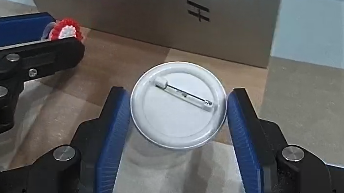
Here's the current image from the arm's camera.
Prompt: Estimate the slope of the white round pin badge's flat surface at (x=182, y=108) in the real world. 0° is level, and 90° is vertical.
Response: 7°

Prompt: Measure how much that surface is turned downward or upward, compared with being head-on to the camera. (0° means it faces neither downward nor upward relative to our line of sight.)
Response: 19° upward

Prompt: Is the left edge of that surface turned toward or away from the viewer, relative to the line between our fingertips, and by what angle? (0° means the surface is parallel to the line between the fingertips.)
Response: 3° away from the viewer

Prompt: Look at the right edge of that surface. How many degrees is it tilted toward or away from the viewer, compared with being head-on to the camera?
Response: 2° toward the viewer

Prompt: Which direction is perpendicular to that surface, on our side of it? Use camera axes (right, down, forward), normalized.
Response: [-0.07, -0.37, -0.93]

